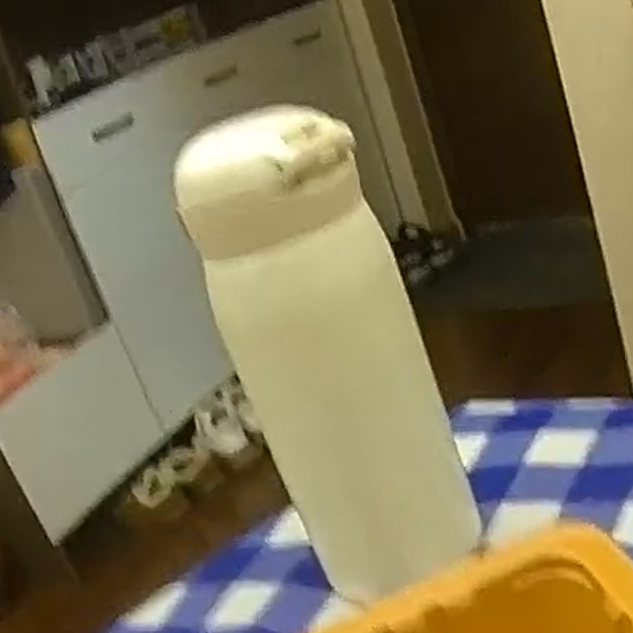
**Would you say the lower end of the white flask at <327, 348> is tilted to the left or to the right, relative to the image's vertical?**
to the right

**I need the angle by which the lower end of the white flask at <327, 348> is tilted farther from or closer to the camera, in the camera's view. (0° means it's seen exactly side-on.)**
22 deg farther from the camera

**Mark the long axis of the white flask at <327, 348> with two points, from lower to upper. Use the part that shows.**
<410, 585> and <250, 111>

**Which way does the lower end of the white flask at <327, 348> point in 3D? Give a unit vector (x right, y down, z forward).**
x=0.31, y=0.89, z=0.32

